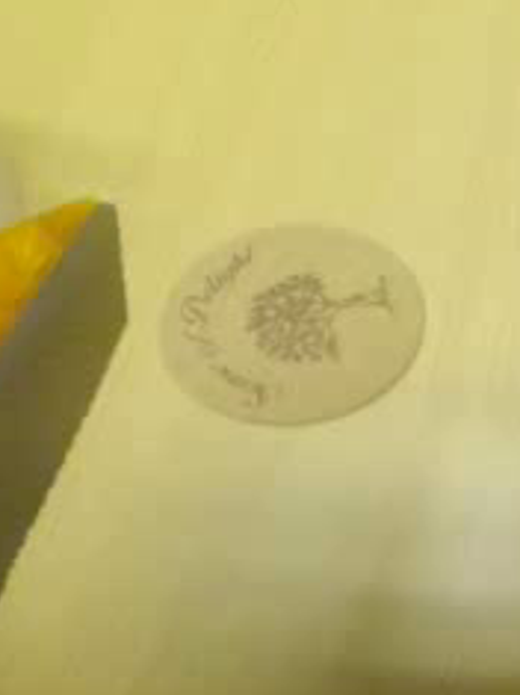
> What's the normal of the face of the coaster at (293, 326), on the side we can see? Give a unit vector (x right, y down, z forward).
x=-0.29, y=-0.31, z=-0.90
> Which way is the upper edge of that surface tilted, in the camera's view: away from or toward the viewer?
away from the viewer
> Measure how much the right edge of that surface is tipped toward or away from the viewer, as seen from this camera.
16 degrees toward the viewer
